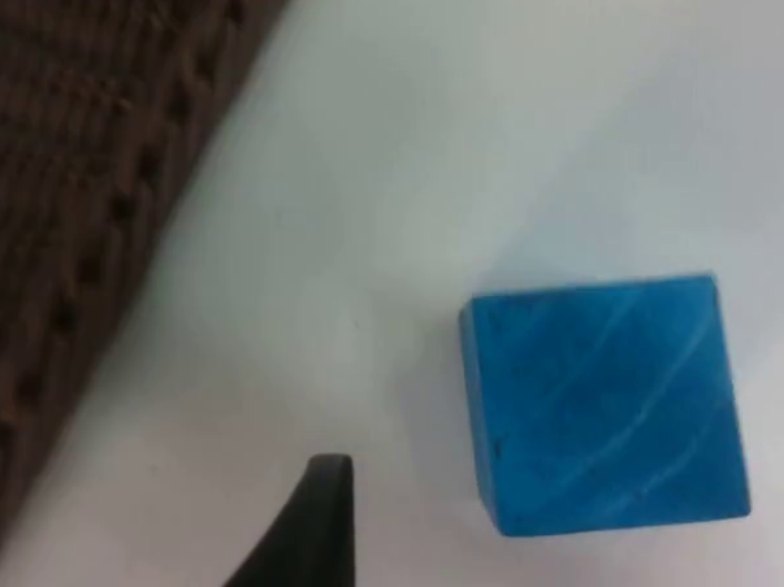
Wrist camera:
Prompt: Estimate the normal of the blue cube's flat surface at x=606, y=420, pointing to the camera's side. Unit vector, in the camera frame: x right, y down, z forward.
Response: x=-0.04, y=-0.11, z=-0.99

